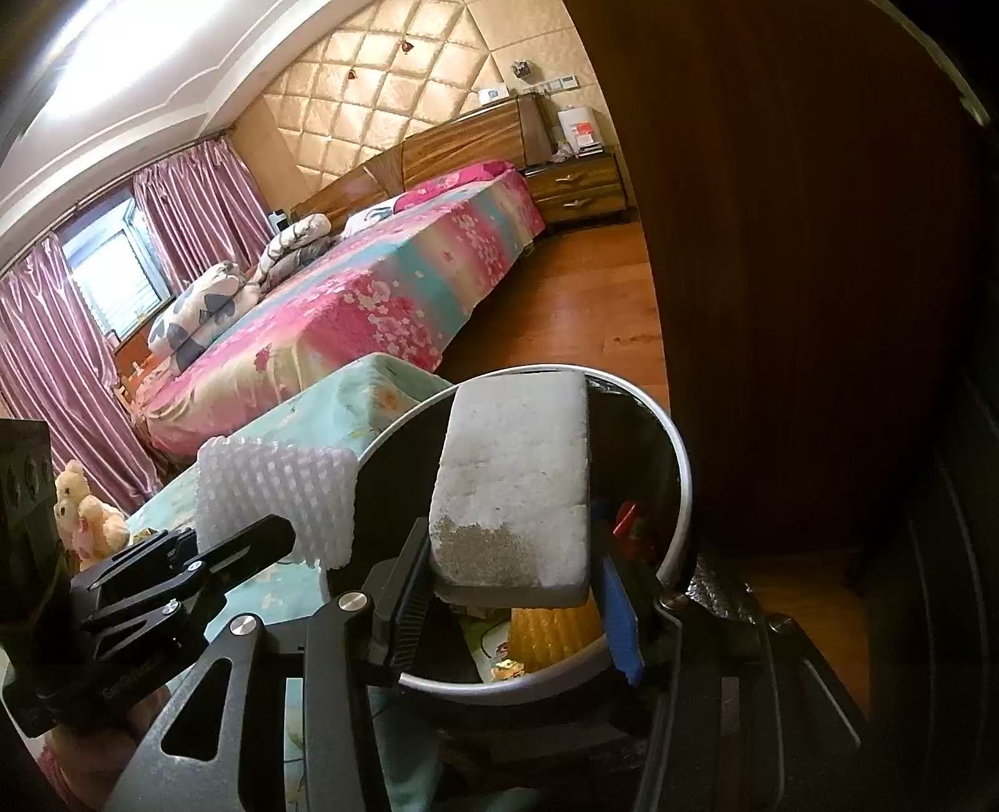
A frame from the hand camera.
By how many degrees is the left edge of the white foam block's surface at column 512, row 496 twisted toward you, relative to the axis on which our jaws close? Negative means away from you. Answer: -7
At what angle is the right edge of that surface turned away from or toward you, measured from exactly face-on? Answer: 7 deg toward
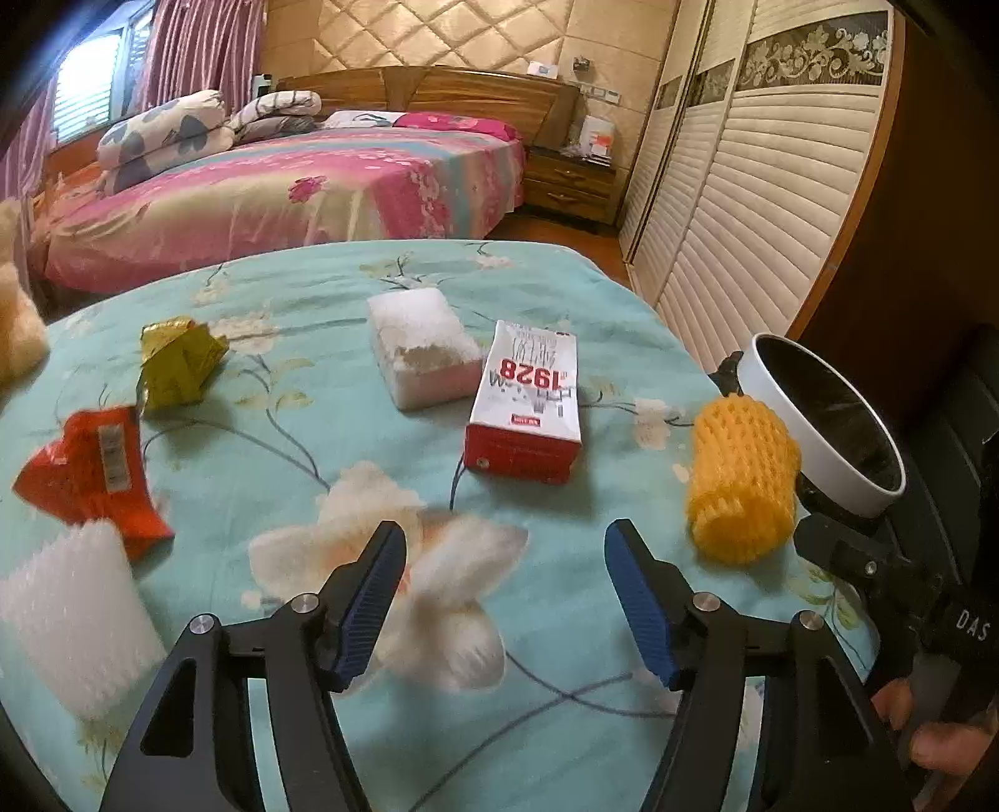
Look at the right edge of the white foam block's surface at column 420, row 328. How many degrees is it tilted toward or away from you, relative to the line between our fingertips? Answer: 5 deg away
